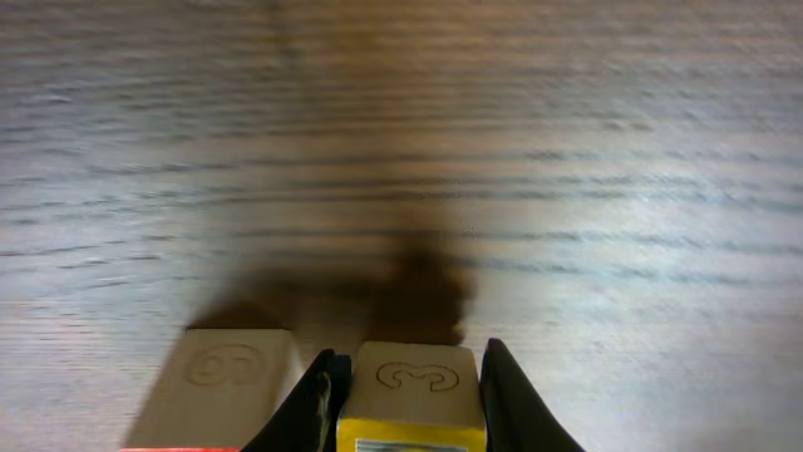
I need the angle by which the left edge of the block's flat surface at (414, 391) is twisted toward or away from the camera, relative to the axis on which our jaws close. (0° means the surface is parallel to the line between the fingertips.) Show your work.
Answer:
Normal (right, down, forward): (0.00, -0.93, -0.37)
Line between the fingertips: (1.00, 0.01, 0.00)
Result: 0 degrees
